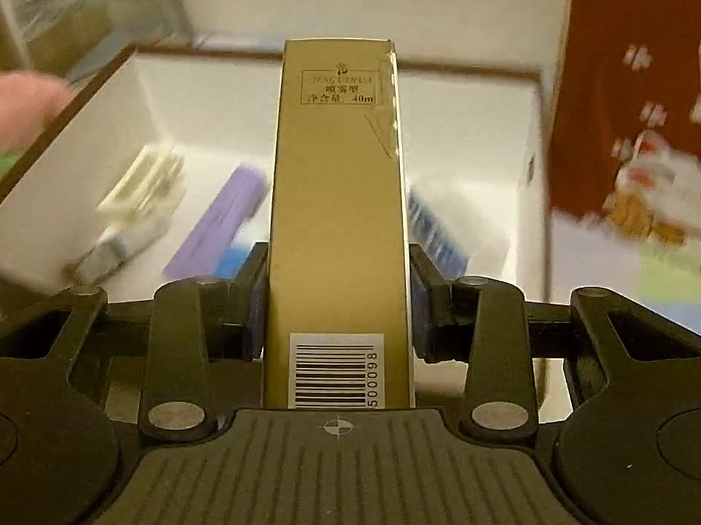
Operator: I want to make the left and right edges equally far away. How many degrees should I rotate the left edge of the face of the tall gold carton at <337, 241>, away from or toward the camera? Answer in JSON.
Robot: {"turn": "toward", "degrees": 1}
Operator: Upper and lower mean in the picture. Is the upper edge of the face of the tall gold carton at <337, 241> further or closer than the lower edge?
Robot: further
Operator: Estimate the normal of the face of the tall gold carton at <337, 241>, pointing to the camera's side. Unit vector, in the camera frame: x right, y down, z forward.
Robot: x=0.00, y=-0.31, z=-0.95
